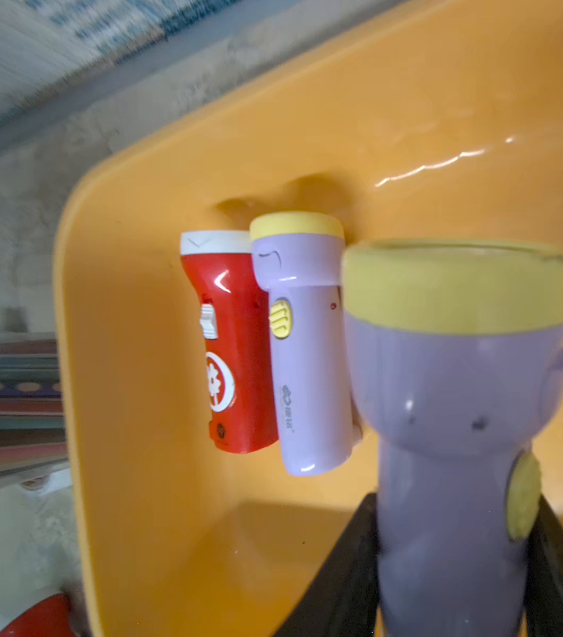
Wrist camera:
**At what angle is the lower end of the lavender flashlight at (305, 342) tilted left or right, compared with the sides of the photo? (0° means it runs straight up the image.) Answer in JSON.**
{"direction": "right", "degrees": 7}

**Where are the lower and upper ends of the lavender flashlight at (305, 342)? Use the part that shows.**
(321, 473) and (290, 212)

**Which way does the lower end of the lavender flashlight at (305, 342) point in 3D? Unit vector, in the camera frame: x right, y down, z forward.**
(0.12, 0.99, 0.03)

